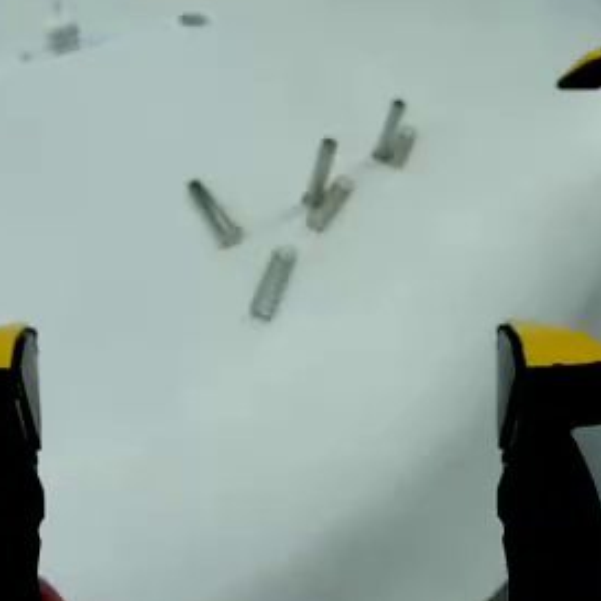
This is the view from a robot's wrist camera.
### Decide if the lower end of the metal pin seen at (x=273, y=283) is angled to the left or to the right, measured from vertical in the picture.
to the left

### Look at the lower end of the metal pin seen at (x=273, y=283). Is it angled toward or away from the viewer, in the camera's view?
toward the viewer

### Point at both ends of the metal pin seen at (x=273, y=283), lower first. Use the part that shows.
(x=259, y=319) and (x=287, y=246)

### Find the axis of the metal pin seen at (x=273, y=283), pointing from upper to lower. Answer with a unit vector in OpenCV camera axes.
x=-0.26, y=0.82, z=-0.51

